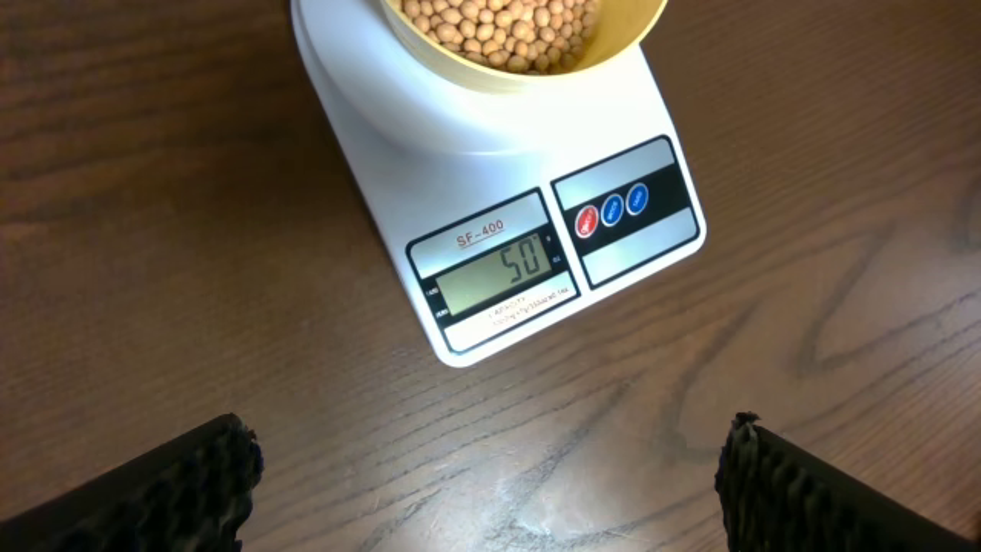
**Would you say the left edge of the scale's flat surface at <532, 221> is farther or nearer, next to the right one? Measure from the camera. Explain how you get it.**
Normal (right, down, forward): x=0.26, y=0.06, z=-0.96
Result: nearer

